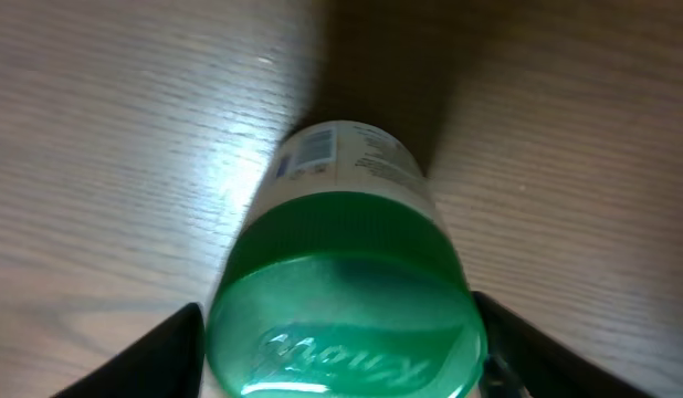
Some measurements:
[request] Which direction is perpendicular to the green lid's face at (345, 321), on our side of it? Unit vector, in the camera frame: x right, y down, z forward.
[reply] [0.02, 0.29, -0.96]
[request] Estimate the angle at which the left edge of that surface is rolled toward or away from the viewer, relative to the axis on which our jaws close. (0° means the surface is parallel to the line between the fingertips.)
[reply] away by 1 deg
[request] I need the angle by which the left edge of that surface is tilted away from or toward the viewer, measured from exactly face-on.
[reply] toward by 2 deg
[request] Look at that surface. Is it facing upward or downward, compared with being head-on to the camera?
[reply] down
